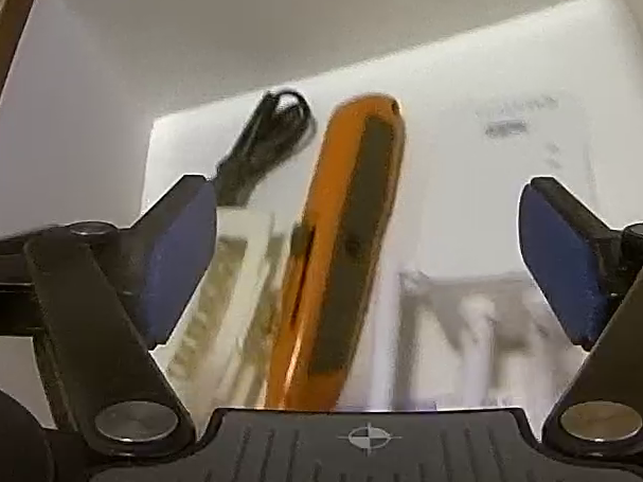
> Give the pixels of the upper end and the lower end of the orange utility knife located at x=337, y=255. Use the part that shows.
x=373, y=92 and x=301, y=417
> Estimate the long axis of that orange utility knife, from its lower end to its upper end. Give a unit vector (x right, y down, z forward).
x=0.21, y=-0.91, z=0.35
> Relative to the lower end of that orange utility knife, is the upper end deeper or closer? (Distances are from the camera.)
Deeper.
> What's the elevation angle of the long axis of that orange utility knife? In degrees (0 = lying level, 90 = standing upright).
3°.
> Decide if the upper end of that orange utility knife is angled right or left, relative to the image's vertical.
Right.
